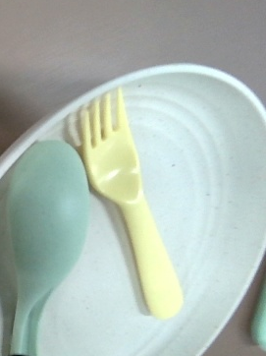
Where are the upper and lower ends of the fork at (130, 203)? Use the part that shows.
(90, 100) and (174, 316)
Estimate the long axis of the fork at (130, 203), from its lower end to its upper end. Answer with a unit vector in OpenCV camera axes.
[-0.29, -0.81, -0.51]
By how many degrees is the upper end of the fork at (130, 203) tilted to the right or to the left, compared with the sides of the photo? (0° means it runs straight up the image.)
left by 21°
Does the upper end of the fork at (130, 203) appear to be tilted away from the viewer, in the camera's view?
nope
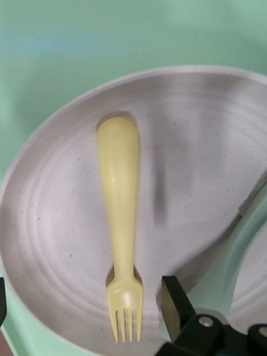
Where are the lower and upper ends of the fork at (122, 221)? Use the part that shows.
(128, 341) and (116, 112)
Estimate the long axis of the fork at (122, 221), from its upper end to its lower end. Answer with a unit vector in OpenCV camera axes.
[0.03, 0.90, 0.43]
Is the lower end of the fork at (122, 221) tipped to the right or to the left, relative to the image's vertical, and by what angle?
right by 3°
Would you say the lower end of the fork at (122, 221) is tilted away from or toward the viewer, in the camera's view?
away
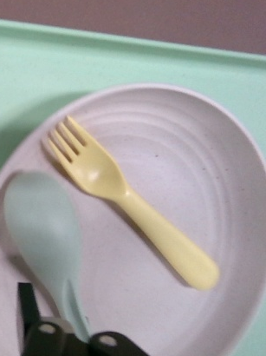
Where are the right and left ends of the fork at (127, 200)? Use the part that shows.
(215, 285) and (53, 130)
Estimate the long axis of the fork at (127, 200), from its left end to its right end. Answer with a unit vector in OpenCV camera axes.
[0.58, 0.62, 0.54]
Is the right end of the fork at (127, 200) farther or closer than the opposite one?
farther
